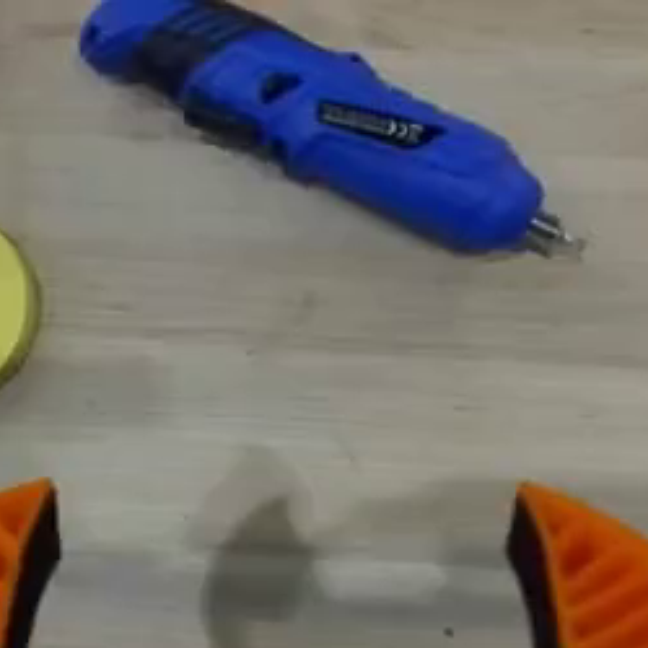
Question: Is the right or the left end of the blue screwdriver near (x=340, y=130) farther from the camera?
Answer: the left end

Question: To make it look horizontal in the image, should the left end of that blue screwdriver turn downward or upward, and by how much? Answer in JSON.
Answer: {"turn": "down", "degrees": 23}

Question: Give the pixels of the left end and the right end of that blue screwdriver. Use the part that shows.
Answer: (x=86, y=21) and (x=588, y=237)

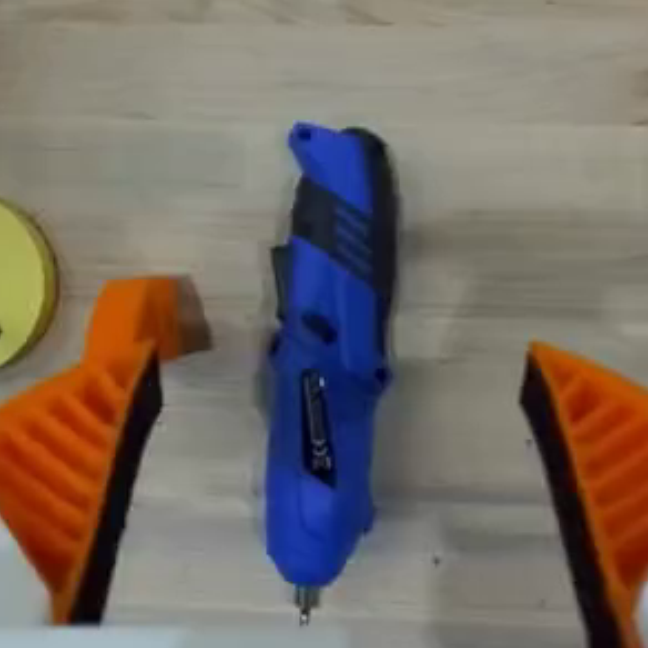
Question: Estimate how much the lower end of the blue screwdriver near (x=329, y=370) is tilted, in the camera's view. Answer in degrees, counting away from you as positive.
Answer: 3

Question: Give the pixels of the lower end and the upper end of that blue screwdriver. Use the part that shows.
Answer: (x=308, y=625) and (x=350, y=127)

